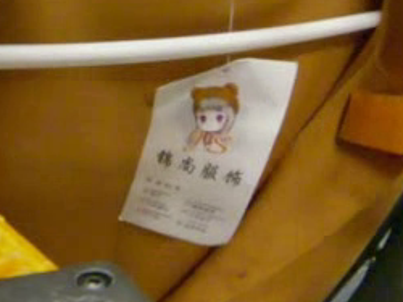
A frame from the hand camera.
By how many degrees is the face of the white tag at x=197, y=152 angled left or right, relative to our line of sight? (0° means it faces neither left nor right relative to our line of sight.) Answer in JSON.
{"direction": "left", "degrees": 2}
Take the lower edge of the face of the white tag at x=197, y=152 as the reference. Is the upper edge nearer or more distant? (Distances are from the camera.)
nearer
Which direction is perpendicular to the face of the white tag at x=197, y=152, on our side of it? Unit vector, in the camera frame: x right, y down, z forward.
x=-0.02, y=0.37, z=-0.93
